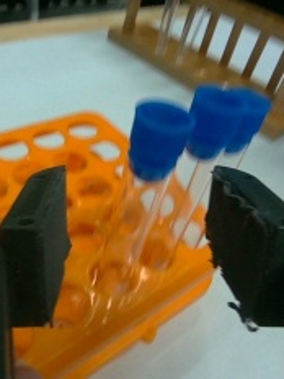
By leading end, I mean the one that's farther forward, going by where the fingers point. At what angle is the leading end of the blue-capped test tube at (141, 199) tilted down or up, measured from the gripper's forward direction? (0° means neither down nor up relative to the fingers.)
62 deg down
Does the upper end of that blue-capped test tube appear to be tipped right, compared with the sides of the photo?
Yes
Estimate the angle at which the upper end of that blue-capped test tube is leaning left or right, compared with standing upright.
0 deg
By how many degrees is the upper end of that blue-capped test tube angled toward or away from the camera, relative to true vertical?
3 deg toward the camera
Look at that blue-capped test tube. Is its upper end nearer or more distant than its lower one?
Nearer
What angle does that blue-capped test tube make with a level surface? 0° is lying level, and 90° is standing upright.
87 deg
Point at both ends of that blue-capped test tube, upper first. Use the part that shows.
(168, 103) and (113, 297)
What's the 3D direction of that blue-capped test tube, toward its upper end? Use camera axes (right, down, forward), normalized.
(0.19, -0.68, -0.71)
